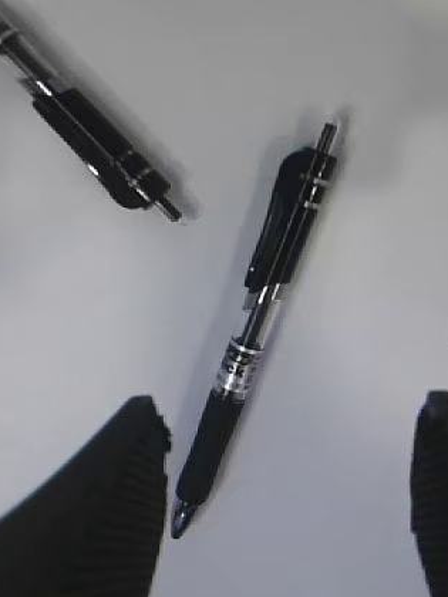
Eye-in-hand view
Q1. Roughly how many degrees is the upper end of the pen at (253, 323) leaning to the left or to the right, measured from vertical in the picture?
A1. To the right by 20 degrees

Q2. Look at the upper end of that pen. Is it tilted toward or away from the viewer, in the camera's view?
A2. Toward the viewer

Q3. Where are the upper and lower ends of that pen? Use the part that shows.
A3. (325, 121) and (177, 538)

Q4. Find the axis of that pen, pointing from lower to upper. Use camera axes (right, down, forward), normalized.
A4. x=0.31, y=-0.92, z=-0.24

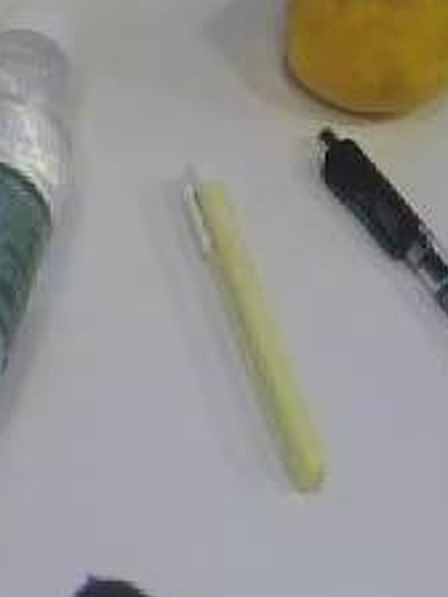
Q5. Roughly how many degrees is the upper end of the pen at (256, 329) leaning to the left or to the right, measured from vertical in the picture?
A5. To the left by 21 degrees

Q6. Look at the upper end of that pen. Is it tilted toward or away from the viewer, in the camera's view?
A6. Away from the viewer

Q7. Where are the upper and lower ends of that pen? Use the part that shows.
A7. (196, 173) and (318, 490)

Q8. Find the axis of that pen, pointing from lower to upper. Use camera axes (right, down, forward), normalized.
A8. x=-0.27, y=-0.78, z=0.57

